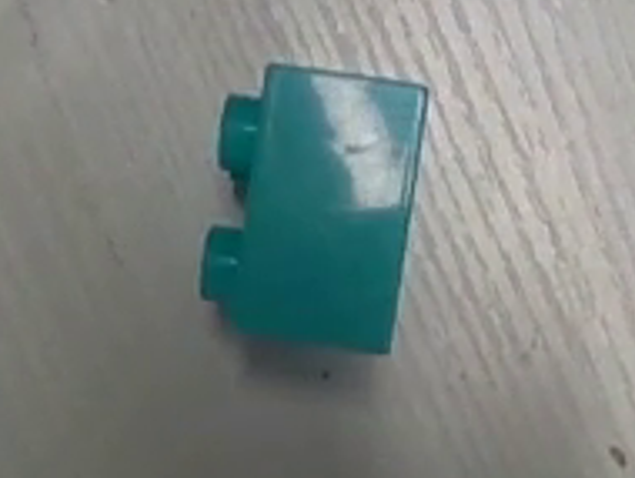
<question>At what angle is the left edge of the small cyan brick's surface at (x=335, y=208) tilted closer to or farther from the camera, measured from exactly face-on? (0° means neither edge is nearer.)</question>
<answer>farther by 1°</answer>
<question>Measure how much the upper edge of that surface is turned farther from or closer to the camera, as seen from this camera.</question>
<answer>farther by 4°</answer>
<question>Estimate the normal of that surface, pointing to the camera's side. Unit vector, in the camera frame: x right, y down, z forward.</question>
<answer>x=-0.02, y=-0.05, z=-1.00</answer>
